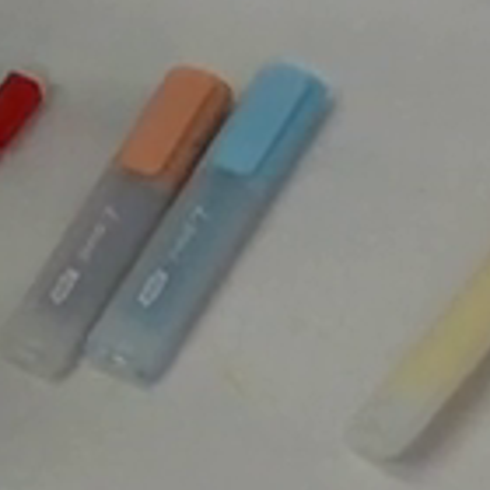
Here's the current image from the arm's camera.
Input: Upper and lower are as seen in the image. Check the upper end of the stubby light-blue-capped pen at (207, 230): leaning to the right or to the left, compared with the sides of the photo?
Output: to the right
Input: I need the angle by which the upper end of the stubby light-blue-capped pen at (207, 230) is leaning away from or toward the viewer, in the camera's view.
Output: away from the viewer by 21 deg
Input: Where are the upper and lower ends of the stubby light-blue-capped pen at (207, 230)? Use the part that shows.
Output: (307, 72) and (113, 376)
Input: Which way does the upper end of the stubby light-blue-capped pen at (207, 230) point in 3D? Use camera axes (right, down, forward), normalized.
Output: x=0.47, y=-0.81, z=0.36
